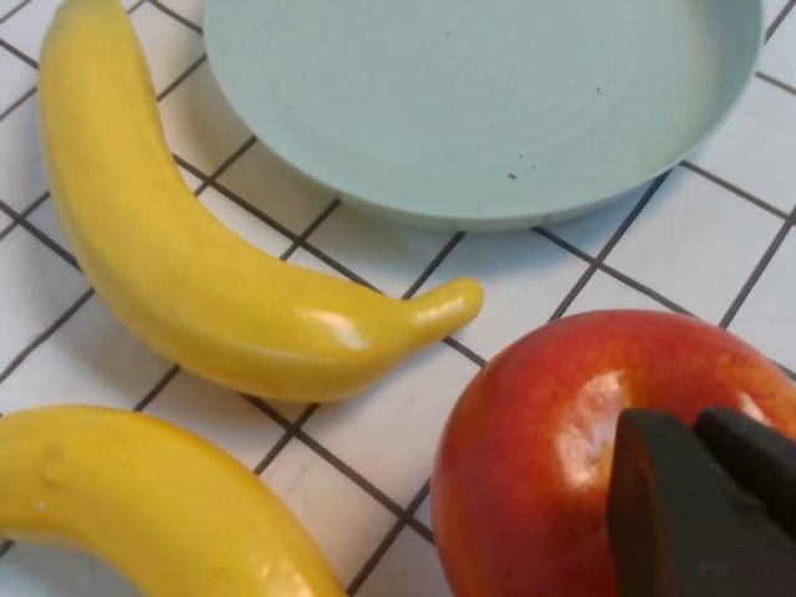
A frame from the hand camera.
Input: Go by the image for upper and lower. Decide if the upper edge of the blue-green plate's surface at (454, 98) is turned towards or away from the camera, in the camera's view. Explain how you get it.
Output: Normal (right, down, forward): (-0.03, -0.47, -0.88)
Result: Away.
